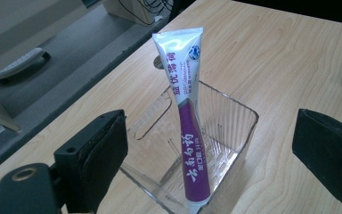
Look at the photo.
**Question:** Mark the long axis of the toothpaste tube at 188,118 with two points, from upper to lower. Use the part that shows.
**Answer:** 177,30 and 200,212

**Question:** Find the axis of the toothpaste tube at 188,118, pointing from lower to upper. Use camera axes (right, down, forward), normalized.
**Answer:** x=-0.14, y=-0.97, z=-0.21

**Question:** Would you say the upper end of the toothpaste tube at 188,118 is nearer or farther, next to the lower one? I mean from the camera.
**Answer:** Nearer

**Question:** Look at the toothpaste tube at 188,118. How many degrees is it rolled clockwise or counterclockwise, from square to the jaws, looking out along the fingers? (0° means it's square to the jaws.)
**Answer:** Counterclockwise by 7°

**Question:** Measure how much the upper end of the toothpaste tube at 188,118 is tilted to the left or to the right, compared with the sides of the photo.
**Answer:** To the left by 7°

